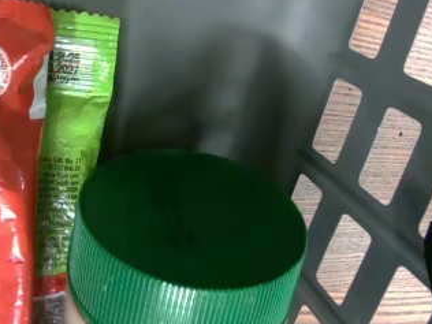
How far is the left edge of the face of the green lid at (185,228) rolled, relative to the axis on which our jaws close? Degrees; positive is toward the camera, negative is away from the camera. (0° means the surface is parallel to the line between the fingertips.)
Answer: 9
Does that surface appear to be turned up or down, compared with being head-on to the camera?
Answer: Up
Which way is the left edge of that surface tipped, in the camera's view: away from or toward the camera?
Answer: Toward the camera
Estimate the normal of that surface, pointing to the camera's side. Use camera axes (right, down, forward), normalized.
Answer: [0.18, -0.82, -0.54]
